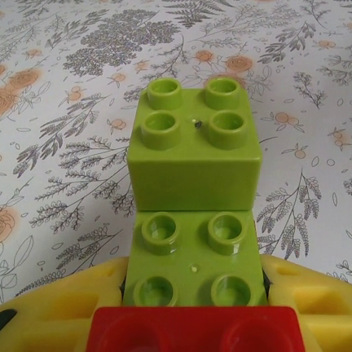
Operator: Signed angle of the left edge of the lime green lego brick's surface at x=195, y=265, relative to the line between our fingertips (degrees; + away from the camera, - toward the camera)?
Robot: 0
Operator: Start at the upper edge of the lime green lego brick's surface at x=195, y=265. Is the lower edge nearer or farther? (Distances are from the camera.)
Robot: Nearer.
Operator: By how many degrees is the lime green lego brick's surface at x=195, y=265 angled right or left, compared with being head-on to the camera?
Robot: 0 deg.
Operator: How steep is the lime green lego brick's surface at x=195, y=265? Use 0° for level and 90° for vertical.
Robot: 4 deg.
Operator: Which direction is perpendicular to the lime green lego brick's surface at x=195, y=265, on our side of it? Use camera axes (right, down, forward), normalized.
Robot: [-0.04, -0.67, -0.75]
